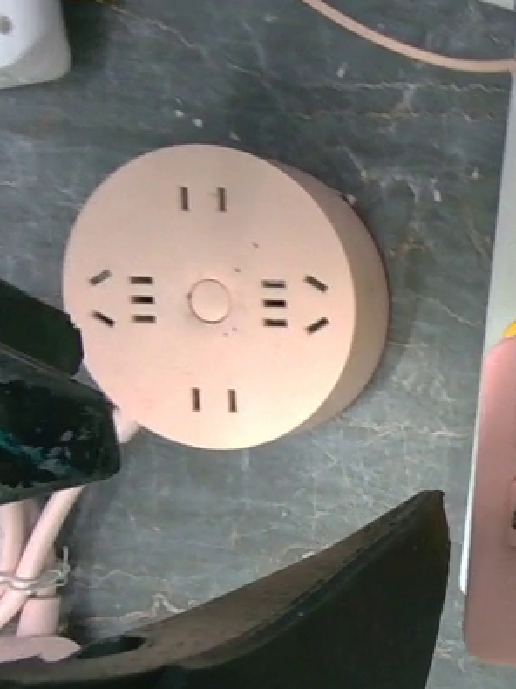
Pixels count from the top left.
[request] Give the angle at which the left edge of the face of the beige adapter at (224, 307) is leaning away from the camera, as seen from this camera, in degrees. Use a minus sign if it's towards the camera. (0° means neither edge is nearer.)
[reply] 32
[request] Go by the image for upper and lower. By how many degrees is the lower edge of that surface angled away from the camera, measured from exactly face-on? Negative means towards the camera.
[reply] 2
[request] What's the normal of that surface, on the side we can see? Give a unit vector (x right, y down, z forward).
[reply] [-0.49, 0.07, -0.87]
